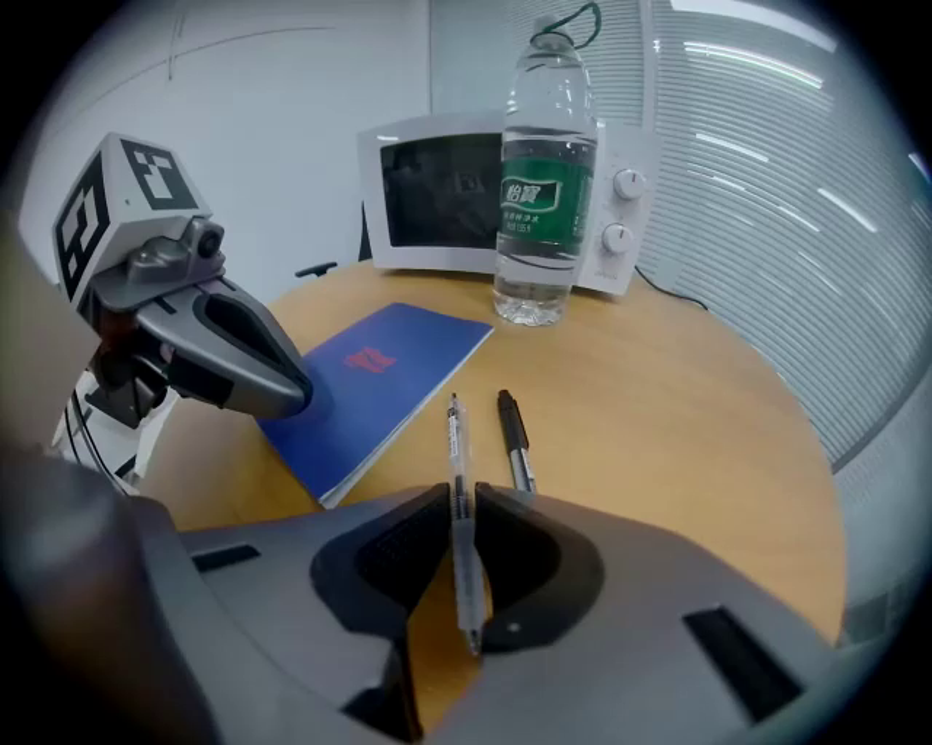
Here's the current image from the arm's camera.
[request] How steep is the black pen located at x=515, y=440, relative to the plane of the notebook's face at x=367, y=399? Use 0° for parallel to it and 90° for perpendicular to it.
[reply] 3 degrees.
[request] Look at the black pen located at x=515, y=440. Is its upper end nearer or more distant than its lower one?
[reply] More distant.
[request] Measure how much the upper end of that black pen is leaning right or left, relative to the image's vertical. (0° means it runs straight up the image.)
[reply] 13 degrees left.
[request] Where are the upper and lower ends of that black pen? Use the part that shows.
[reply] x=503, y=389 and x=526, y=493
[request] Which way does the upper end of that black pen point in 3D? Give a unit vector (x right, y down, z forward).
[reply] (-0.07, -0.70, 0.71)
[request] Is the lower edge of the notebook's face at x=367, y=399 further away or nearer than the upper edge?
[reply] Nearer.
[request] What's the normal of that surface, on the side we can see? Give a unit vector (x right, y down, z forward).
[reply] (-0.01, -0.75, -0.66)
